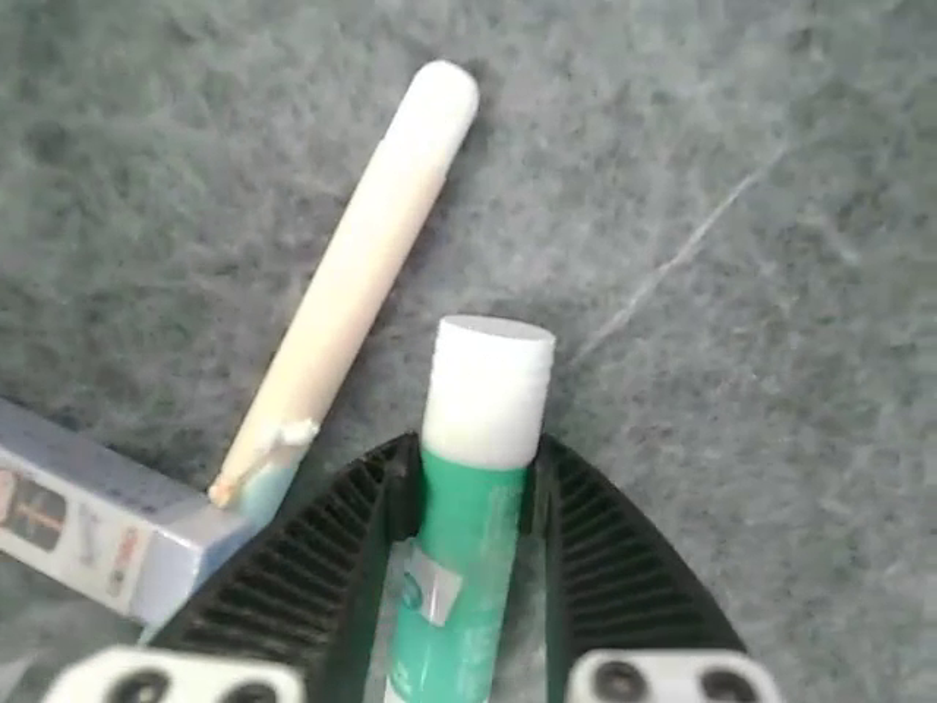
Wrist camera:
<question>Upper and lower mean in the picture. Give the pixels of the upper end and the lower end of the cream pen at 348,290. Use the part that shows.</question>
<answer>460,66 and 234,514</answer>
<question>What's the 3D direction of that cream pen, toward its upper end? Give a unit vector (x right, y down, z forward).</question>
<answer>(0.47, -0.87, -0.16)</answer>
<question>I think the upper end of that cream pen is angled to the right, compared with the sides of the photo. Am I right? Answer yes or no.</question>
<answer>yes</answer>
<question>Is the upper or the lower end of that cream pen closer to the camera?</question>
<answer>upper</answer>
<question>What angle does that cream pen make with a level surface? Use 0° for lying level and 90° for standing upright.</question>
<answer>1°</answer>
